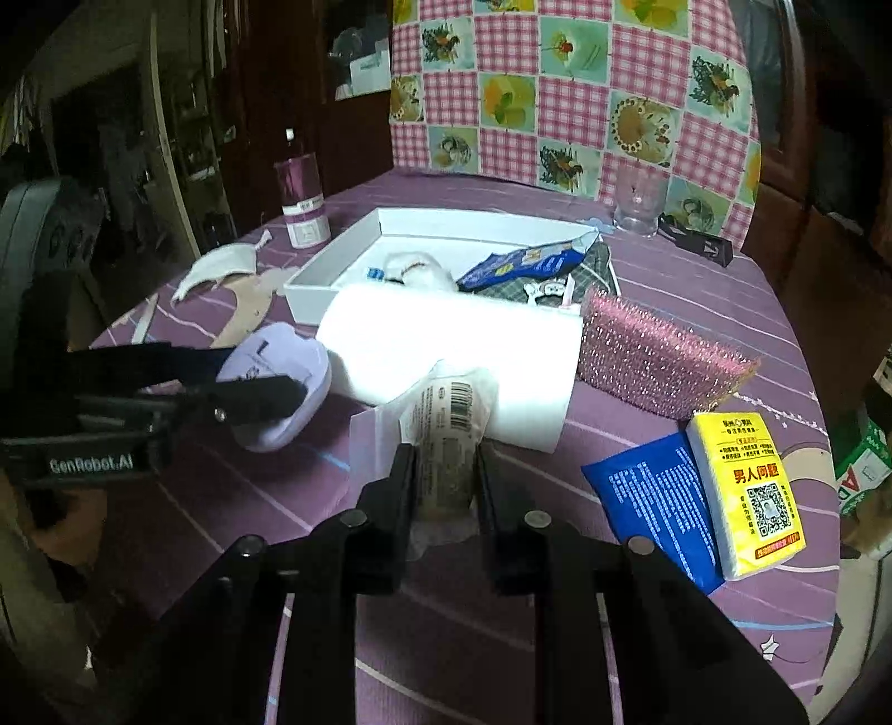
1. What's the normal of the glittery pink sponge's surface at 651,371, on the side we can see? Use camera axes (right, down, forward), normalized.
(-0.55, 0.77, -0.33)
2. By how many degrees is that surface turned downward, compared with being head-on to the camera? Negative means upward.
54
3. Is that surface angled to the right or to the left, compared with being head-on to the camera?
to the left
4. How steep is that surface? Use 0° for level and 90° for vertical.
71°
